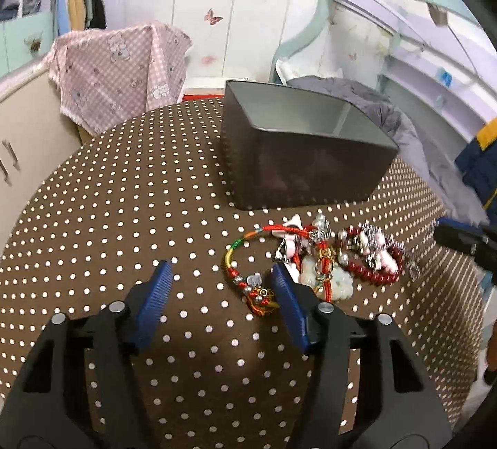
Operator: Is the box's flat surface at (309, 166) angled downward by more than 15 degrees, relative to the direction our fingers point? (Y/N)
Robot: Y
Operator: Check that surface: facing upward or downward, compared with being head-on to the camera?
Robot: down
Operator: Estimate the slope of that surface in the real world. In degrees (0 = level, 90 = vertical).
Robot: 89 degrees
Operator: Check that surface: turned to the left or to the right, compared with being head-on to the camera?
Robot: right
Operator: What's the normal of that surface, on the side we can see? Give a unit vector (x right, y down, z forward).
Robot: [0.23, 0.82, -0.53]
